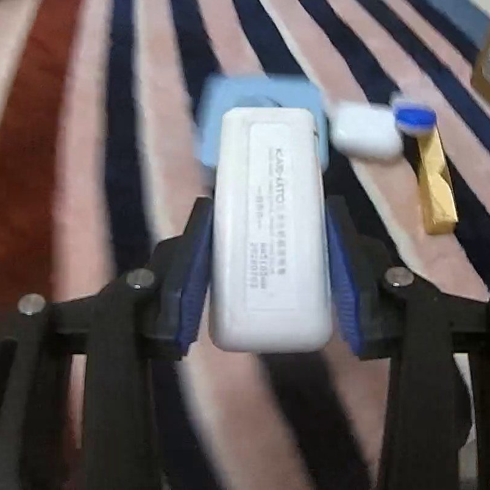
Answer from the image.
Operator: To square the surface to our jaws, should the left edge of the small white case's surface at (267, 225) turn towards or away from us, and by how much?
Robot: 0°
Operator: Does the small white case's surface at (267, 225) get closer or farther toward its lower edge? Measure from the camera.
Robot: closer
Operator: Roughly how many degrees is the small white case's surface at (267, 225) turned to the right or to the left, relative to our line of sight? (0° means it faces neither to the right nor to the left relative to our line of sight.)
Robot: 0°
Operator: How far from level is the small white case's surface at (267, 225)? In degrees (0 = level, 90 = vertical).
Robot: 5°
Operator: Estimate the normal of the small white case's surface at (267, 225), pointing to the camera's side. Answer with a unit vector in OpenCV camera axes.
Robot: (-0.05, -0.31, -0.95)
